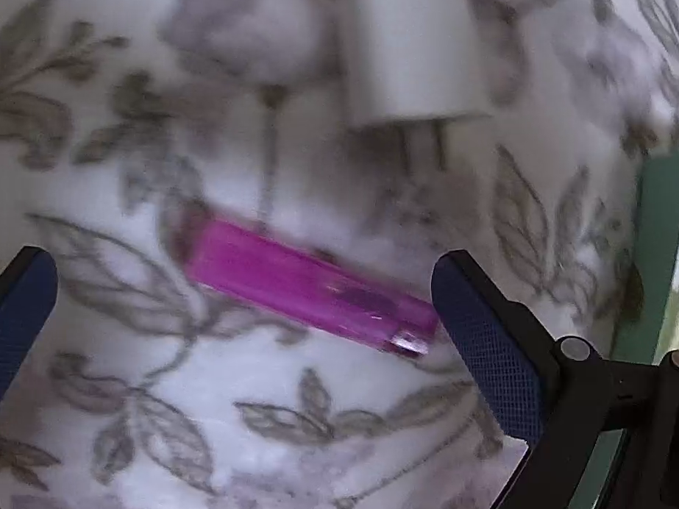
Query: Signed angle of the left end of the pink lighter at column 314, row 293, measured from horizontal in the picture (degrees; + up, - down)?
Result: 22
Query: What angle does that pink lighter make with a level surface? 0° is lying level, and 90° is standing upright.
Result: 2 degrees
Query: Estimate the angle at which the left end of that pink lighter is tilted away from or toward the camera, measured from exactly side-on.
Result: Toward by 16 degrees
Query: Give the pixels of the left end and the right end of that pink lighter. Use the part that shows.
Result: column 197, row 242 and column 433, row 336
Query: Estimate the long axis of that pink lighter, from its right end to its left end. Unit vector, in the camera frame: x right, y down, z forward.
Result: x=-0.88, y=-0.38, z=-0.27
